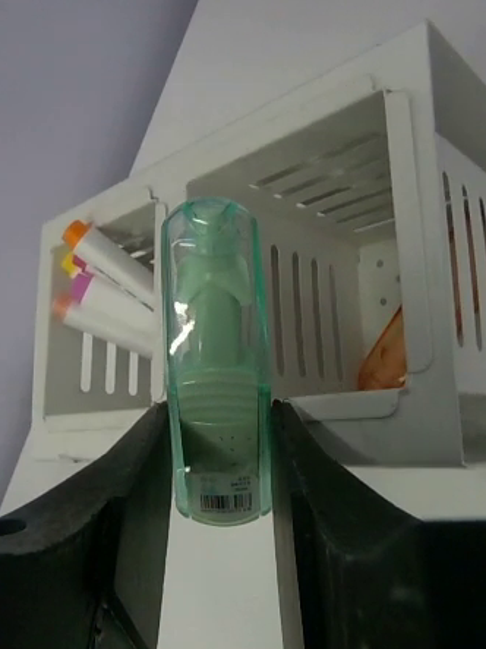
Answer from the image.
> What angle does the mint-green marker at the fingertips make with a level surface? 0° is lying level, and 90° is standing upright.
17 deg.
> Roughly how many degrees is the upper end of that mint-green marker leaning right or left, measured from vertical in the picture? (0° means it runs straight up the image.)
6 deg left.
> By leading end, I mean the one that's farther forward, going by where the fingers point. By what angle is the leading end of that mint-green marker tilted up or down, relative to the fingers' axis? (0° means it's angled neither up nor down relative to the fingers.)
47 deg up.
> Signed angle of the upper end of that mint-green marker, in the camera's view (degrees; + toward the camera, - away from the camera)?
9
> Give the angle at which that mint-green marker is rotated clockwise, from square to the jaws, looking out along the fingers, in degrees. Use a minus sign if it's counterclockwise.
-7
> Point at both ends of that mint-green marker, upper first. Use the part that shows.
column 202, row 198 and column 236, row 524
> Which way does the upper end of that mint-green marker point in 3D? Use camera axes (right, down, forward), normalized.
x=-0.10, y=-0.99, z=-0.09
